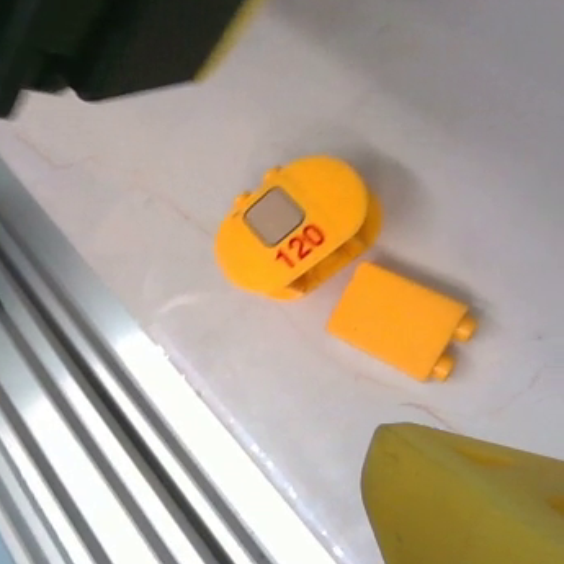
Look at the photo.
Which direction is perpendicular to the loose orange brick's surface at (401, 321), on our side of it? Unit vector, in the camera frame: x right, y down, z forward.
[-0.26, -0.10, -0.96]
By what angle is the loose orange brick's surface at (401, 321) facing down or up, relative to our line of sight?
Up by 3 degrees.
